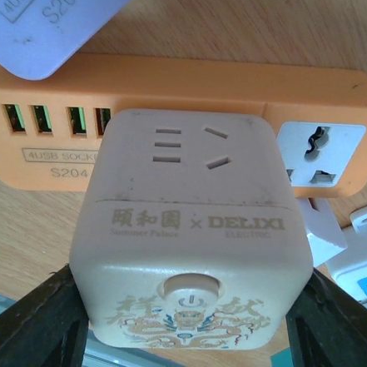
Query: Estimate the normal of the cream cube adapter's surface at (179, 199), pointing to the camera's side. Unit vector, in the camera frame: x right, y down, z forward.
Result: [0.06, -0.66, -0.74]
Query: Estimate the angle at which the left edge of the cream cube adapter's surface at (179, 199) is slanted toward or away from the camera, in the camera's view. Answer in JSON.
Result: {"direction": "toward", "degrees": 4}
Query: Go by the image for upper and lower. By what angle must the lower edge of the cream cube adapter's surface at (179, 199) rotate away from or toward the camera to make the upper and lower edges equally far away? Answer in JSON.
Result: {"turn": "away", "degrees": 39}
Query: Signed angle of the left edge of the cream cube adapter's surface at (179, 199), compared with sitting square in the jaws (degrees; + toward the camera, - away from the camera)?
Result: 4
